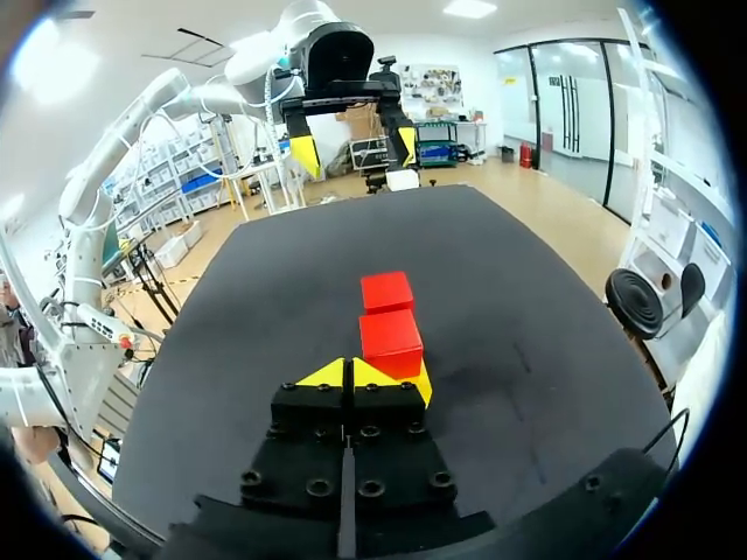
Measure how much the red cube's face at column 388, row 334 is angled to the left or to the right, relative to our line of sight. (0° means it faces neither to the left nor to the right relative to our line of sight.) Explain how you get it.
Normal (right, down, forward): x=-0.11, y=-0.77, z=-0.62
Result: 5 degrees to the left

